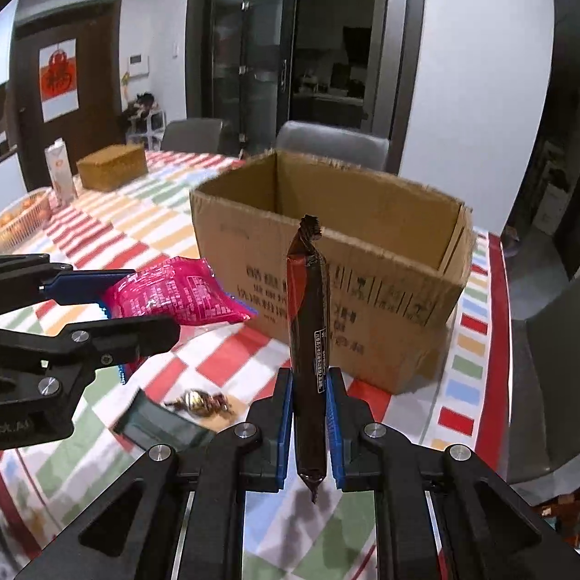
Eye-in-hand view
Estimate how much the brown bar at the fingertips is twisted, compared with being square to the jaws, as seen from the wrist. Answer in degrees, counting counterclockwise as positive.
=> 1
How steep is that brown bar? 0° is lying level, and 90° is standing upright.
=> 48°
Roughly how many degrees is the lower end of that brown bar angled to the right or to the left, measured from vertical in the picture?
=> right by 1°
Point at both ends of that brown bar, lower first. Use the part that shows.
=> (312, 501) and (306, 215)
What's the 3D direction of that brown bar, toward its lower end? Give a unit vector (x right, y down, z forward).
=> x=0.03, y=1.00, z=0.03
